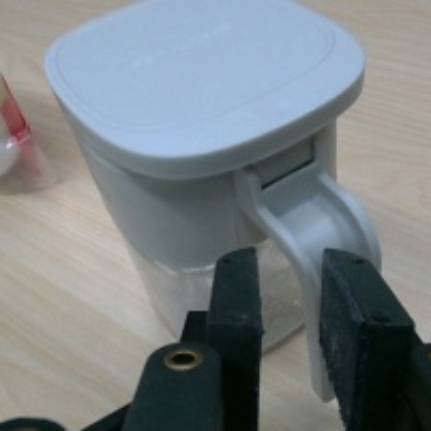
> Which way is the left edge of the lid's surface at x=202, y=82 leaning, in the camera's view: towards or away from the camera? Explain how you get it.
Normal (right, down, forward): (-0.12, -0.67, -0.73)
Result: away
